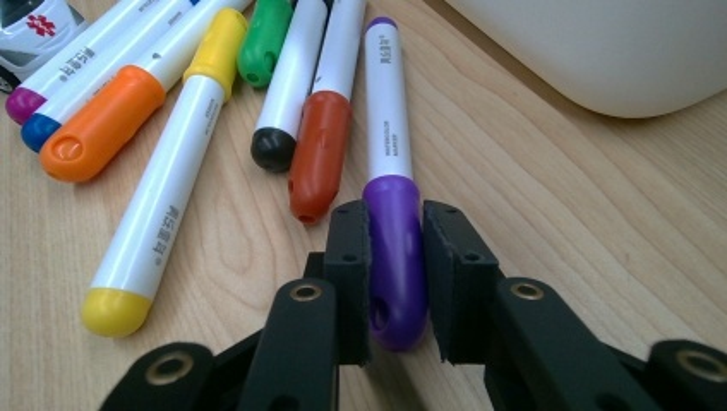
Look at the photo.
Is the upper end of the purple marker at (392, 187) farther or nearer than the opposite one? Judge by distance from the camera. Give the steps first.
Ends: upper (380, 17); lower (402, 350)
Axis, lower to upper (right, down, forward): [-0.02, -0.86, 0.51]
Result: farther
